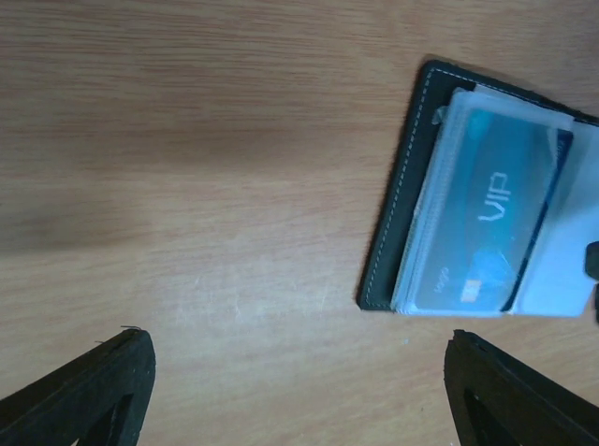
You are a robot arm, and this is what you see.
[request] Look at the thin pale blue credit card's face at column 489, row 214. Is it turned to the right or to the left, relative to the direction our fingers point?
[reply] right
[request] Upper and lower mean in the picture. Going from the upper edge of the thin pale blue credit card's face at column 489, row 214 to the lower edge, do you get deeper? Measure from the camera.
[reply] yes
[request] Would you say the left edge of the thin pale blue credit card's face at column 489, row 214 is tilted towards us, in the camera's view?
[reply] yes
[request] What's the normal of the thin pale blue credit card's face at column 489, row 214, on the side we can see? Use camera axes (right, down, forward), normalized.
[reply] [0.24, 0.29, -0.93]
